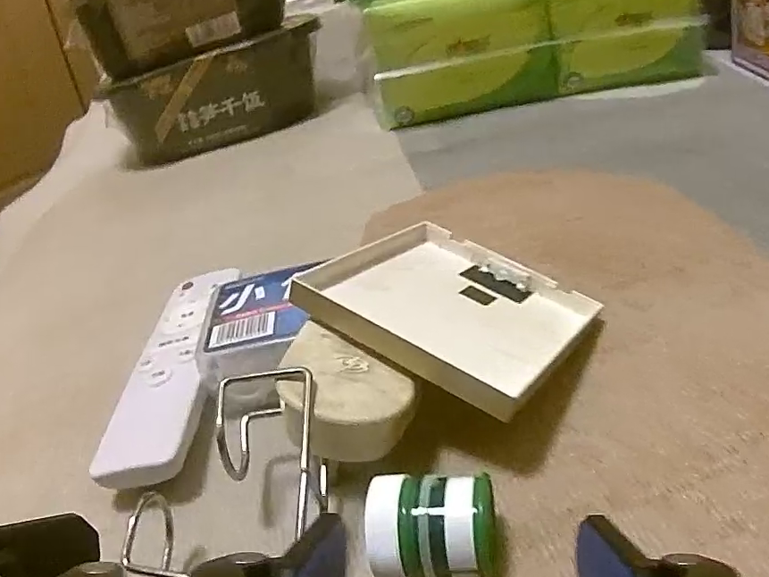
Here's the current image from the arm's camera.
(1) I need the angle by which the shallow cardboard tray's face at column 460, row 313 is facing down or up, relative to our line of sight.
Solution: Up by 61°.
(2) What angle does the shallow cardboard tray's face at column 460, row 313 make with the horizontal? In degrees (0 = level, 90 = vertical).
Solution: 22°.
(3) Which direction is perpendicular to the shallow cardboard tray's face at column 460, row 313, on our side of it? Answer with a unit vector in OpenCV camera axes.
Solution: x=0.15, y=-0.88, z=-0.46
